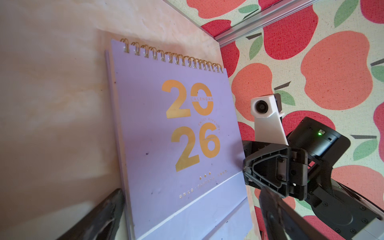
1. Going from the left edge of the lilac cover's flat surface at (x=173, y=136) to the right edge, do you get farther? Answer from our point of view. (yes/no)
Yes.
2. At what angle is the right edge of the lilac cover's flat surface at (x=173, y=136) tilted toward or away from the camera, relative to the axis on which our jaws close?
40° away from the camera.
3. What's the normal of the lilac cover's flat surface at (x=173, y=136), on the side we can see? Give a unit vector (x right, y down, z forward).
(0.66, -0.19, -0.73)
